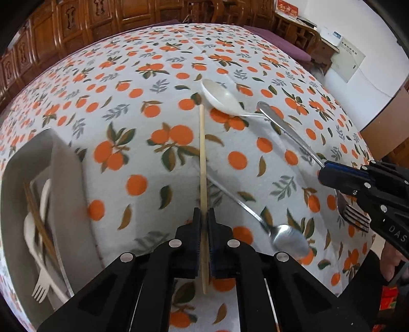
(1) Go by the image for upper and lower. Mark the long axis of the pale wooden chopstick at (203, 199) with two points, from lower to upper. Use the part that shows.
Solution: (205, 294) and (201, 104)
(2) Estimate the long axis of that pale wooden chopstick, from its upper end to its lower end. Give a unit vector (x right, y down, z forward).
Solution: x=0.02, y=0.90, z=-0.44
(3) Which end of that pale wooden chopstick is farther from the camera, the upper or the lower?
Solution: The upper end.
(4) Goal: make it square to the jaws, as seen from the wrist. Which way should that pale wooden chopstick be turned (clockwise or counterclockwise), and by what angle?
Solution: Turn it clockwise by 2 degrees.
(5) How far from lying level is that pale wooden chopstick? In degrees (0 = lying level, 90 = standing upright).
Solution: 0 degrees.
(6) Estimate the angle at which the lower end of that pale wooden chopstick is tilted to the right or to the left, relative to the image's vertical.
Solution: To the right by 1 degree.
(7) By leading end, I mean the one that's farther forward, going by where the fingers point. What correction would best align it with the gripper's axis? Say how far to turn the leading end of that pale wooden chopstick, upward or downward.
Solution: Turn it downward by 52 degrees.
